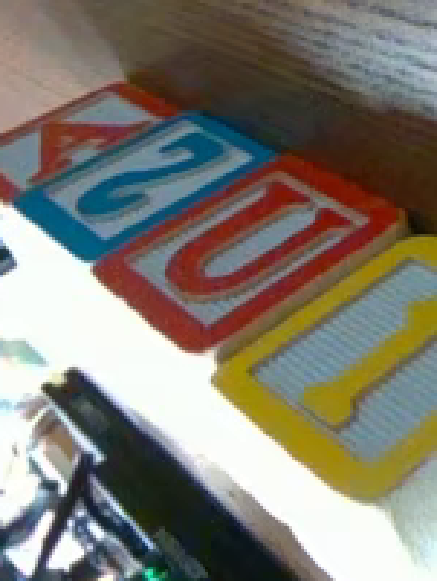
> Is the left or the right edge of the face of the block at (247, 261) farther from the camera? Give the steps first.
Normal (right, down, forward): [-0.35, -0.77, -0.53]
Result: the left edge
